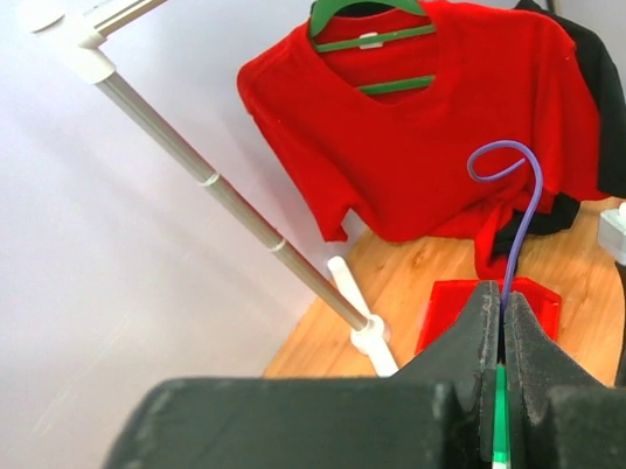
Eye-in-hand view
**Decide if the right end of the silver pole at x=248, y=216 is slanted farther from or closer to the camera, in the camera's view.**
farther from the camera

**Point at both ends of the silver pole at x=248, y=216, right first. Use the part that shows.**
x=363, y=328 and x=106, y=77

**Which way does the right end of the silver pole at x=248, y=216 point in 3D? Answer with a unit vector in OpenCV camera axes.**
x=0.52, y=0.60, z=0.60

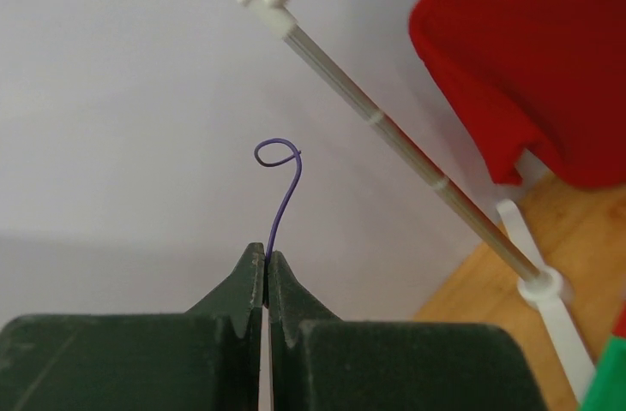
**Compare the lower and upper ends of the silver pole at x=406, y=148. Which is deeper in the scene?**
the lower end

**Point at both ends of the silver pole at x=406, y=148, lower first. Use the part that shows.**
x=536, y=279 and x=289, y=32

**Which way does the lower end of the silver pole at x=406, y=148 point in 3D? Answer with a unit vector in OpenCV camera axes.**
x=0.71, y=0.60, z=0.37

